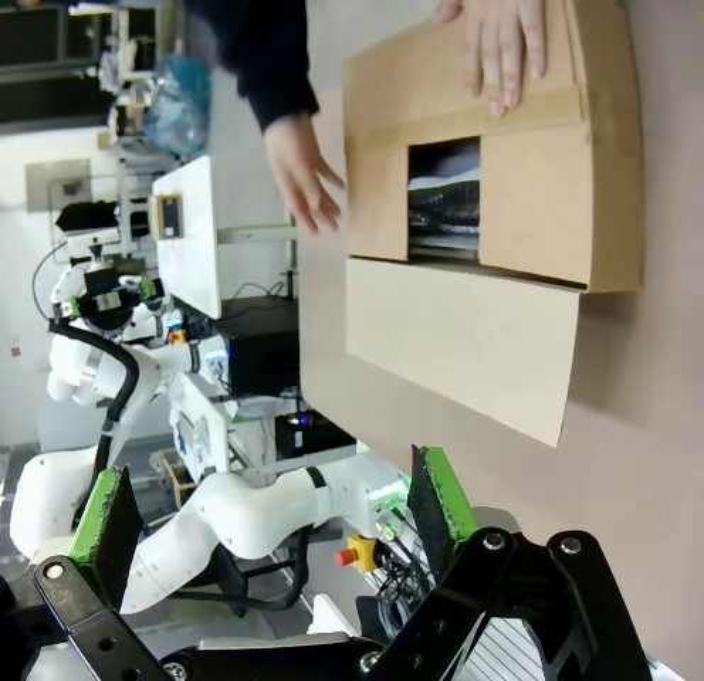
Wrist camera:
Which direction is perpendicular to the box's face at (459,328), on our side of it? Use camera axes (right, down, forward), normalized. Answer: [-0.87, 0.11, -0.48]
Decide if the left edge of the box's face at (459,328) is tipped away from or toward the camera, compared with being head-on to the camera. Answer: away
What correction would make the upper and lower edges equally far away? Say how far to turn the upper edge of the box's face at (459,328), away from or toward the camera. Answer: turn it away from the camera by 9 degrees
